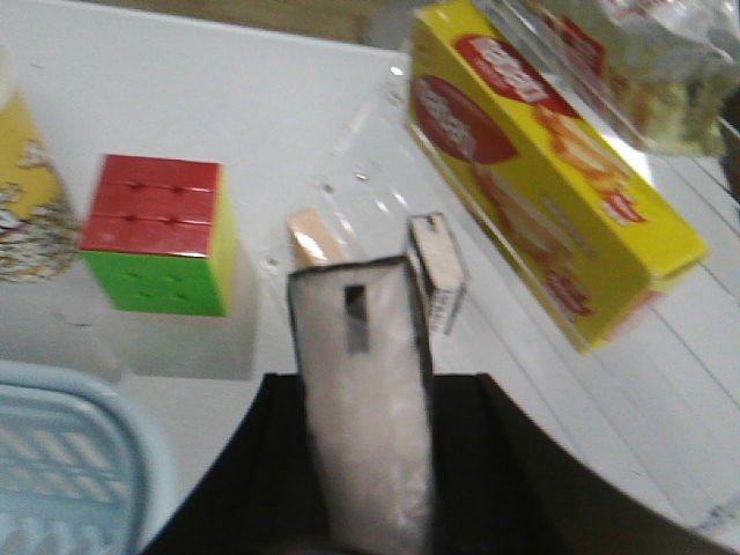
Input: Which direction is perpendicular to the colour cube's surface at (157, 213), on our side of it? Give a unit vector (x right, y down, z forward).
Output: x=0.13, y=-0.50, z=-0.86
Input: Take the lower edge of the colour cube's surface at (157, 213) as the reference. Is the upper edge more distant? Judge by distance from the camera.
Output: yes
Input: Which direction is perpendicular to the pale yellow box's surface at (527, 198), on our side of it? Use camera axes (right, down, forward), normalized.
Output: x=-0.86, y=0.39, z=-0.33
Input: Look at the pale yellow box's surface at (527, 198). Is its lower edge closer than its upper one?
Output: no
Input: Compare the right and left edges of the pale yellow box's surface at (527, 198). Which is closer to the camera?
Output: the right edge
